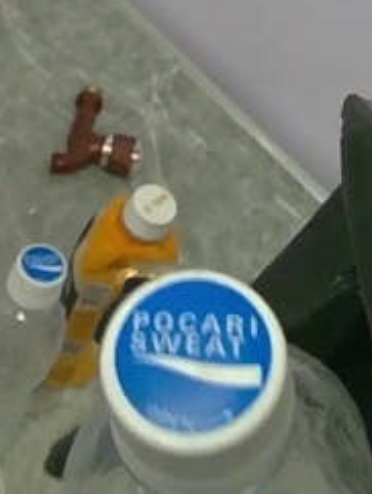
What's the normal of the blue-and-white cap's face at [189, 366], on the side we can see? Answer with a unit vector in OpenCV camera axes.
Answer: (-0.09, -0.38, -0.92)
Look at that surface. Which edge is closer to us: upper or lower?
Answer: the lower edge
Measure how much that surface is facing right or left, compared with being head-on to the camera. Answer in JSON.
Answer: {"direction": "left", "degrees": 5}
